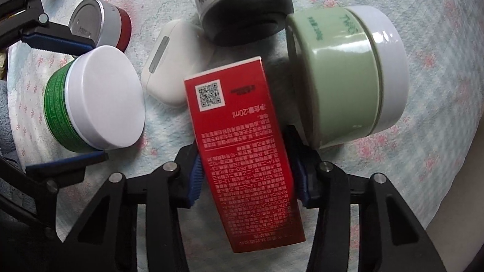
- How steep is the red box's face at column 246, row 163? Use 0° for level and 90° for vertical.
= 6 degrees
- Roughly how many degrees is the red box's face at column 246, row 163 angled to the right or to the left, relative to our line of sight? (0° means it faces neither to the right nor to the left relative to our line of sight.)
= 6 degrees to the left
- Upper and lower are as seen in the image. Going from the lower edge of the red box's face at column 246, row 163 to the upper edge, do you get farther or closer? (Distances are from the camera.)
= closer
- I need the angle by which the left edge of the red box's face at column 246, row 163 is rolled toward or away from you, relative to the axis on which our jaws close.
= 6 degrees away from me
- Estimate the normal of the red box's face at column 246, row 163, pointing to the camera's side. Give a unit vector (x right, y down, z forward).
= (-0.13, 0.08, -0.99)
